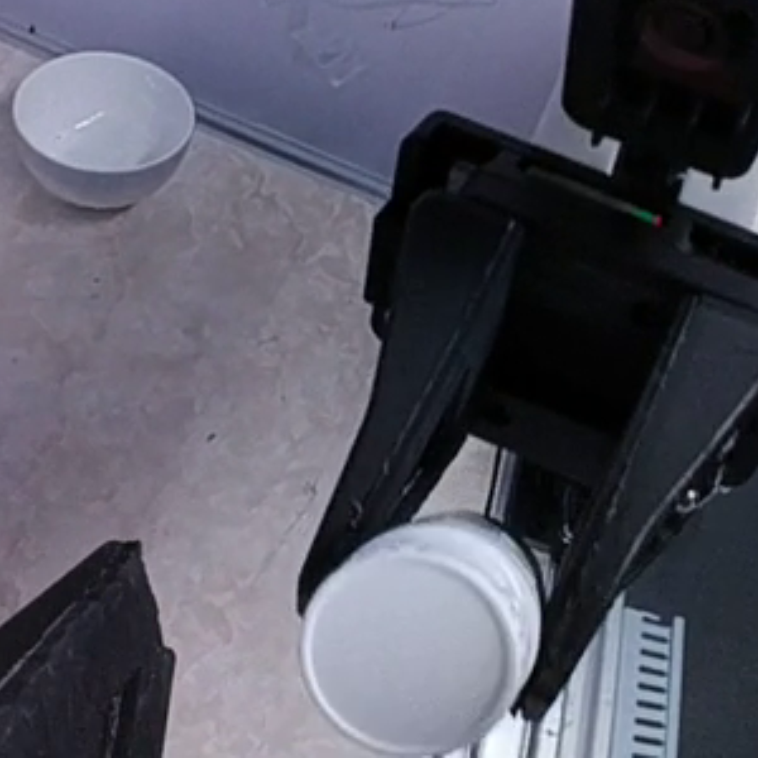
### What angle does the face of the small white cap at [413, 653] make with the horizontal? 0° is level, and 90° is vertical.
38°

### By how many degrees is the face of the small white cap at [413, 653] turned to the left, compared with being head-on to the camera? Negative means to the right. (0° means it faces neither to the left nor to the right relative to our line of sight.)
8

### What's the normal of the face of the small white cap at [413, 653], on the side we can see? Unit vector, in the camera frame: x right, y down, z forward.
(-0.18, -0.11, -0.98)

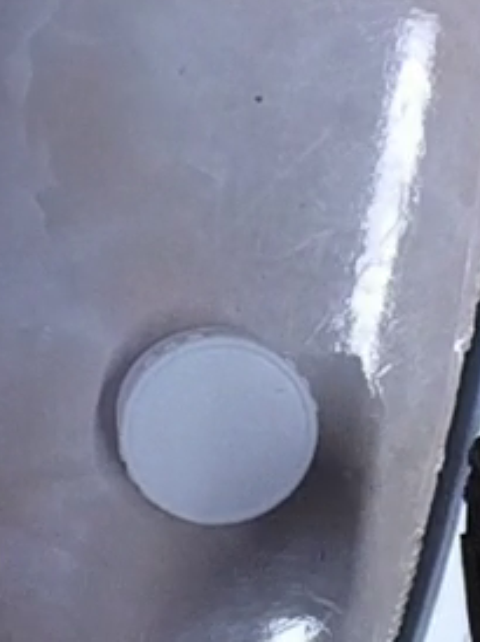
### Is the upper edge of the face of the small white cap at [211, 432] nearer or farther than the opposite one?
nearer

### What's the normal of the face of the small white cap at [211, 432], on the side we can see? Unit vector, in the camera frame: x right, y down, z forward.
(0.17, 0.14, -0.97)

